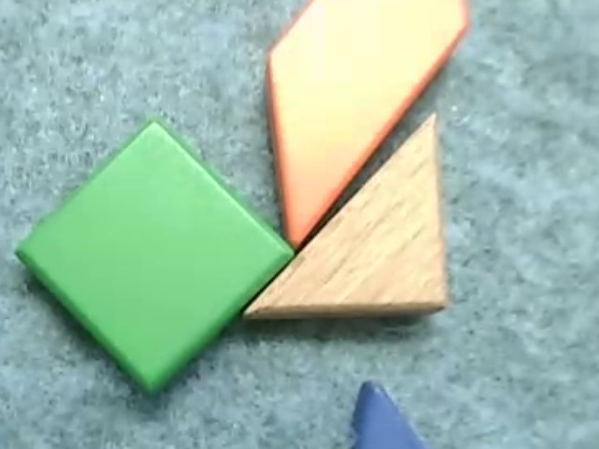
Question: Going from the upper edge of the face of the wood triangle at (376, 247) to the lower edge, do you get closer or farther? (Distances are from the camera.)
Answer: closer

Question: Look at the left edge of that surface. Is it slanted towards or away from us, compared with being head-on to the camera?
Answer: towards

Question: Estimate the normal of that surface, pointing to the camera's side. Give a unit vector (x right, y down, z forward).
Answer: x=0.14, y=-0.30, z=-0.94

